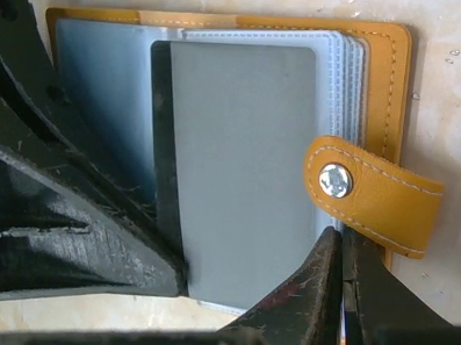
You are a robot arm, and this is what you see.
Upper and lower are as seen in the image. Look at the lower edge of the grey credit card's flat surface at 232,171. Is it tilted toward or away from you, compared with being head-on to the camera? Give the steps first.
Normal (right, down, forward): x=-0.57, y=0.19, z=-0.80
Result: away from me
